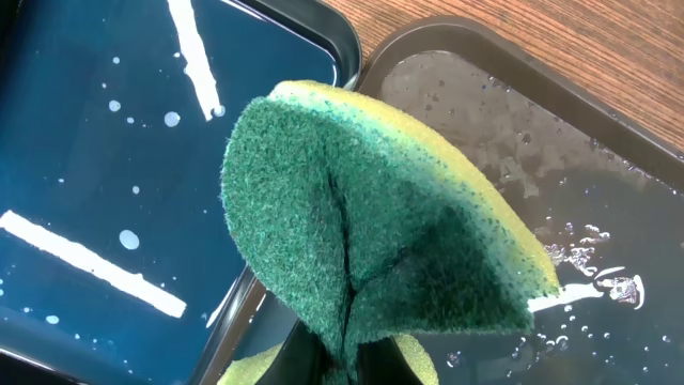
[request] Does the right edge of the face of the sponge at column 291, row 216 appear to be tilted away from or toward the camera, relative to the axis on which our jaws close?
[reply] toward
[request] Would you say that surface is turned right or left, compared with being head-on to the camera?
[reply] left
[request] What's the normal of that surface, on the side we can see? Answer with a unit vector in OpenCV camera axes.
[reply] (-0.21, 0.03, -0.98)
